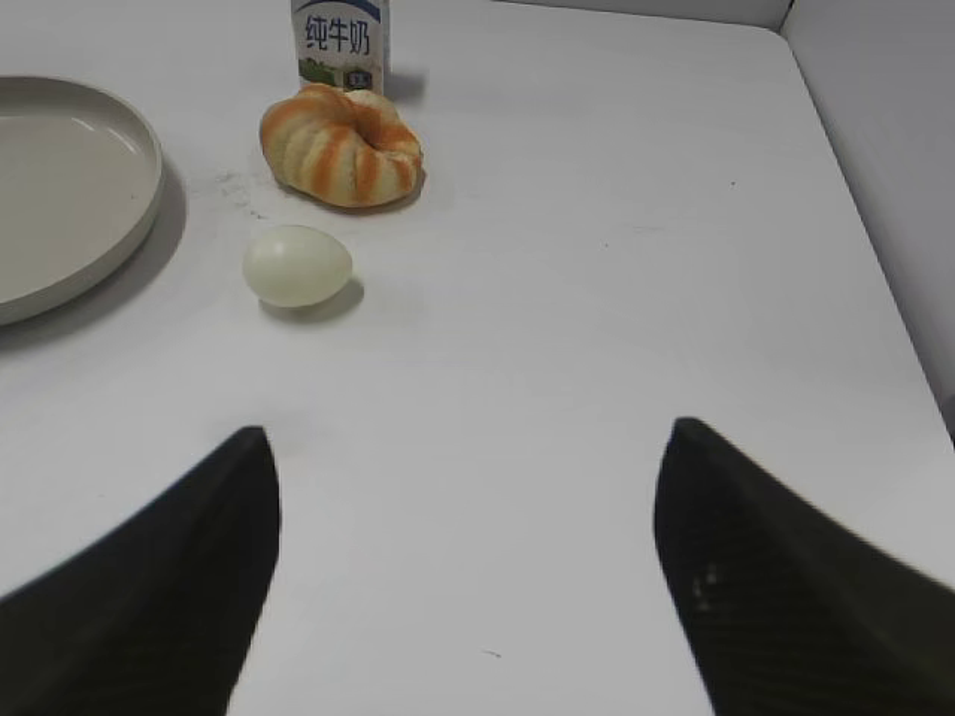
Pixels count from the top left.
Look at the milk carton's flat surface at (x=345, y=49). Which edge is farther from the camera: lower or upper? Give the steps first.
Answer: Normal (right, down, forward): [0.00, 0.78, -0.63]
Result: Lower.
